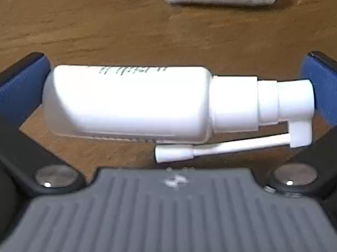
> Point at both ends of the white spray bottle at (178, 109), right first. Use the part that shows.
(315, 113) and (42, 94)
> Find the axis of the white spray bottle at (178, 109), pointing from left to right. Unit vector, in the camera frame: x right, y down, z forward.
(1.00, 0.08, -0.04)
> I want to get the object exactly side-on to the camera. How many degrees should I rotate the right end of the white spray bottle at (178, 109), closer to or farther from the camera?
turn it farther from the camera by 1 deg
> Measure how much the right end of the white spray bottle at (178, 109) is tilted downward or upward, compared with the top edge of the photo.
downward by 4 deg
